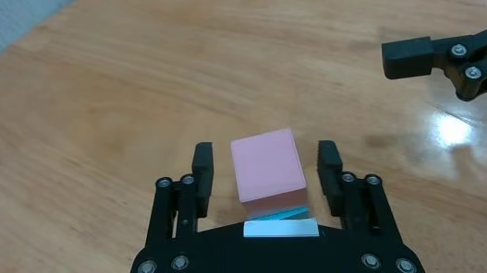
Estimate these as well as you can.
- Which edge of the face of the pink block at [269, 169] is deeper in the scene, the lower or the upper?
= upper
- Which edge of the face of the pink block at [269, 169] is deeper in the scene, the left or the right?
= left
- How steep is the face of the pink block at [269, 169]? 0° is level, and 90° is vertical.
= 2°
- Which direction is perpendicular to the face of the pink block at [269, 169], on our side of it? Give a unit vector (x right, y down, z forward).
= x=-0.21, y=-0.44, z=-0.88
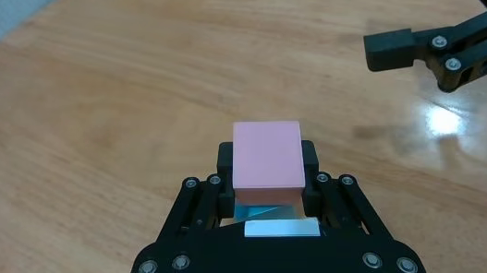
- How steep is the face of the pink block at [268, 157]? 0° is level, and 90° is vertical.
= 8°
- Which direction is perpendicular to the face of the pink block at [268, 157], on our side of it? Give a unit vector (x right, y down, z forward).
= x=-0.04, y=-0.38, z=-0.92
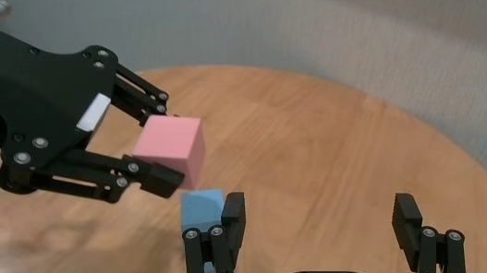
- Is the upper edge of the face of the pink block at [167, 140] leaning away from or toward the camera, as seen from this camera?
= away
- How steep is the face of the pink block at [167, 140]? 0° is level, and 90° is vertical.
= 12°
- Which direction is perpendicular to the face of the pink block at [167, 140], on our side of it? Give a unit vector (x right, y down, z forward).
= x=-0.07, y=-0.66, z=-0.75
